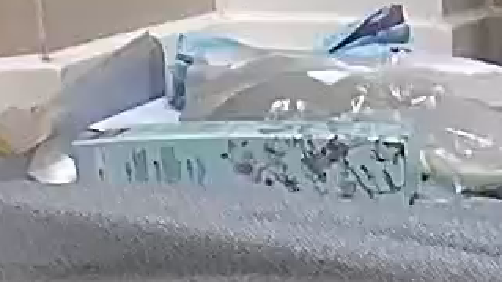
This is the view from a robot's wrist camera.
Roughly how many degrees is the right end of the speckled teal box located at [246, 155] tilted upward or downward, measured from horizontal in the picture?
1° down.
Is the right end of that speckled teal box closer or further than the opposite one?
Closer.
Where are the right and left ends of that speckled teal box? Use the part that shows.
[421, 164] and [71, 158]
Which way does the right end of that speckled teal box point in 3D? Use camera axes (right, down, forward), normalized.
[0.97, 0.01, -0.25]
